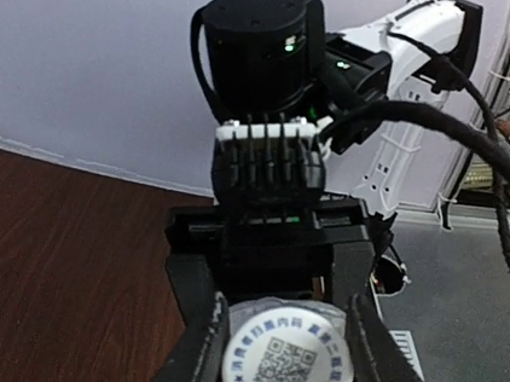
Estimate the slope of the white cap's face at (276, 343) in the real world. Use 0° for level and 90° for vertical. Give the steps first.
Normal (right, down, forward): [-0.07, -0.31, -0.95]
Up: [0.17, -0.79, -0.58]
Result: 38 degrees
